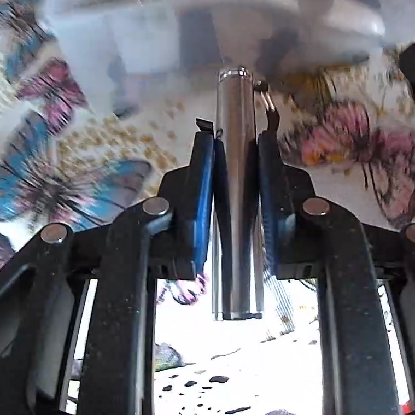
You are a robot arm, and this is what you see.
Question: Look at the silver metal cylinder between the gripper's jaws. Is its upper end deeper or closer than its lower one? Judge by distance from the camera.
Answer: deeper

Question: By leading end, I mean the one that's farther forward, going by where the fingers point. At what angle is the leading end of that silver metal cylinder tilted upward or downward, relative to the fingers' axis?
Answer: up by 22°

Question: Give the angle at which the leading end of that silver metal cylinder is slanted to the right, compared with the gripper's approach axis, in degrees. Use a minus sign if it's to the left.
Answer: 0

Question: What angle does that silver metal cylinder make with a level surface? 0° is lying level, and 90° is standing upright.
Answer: 9°

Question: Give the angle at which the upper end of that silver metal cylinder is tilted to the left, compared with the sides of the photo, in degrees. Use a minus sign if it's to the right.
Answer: 0

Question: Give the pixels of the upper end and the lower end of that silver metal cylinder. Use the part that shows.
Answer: 235,67 and 237,320

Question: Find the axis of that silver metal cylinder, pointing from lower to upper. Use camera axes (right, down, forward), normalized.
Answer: x=0.05, y=-0.89, z=0.45

